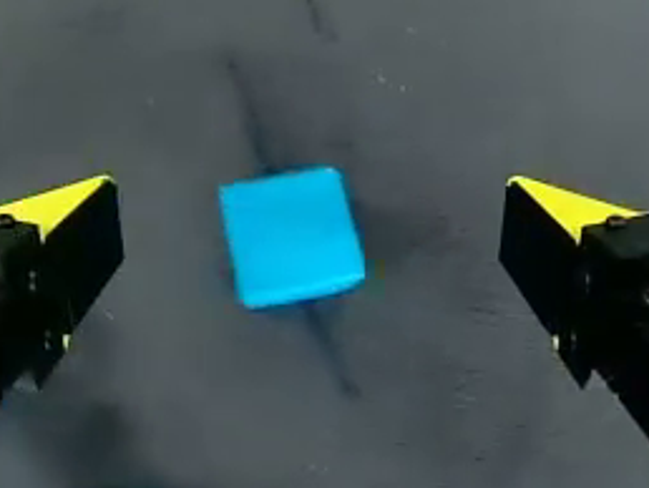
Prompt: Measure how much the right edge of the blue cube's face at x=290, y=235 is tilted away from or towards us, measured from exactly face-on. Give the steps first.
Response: Normal (right, down, forward): x=0.10, y=-0.16, z=-0.98
Result: 2 degrees away from us.

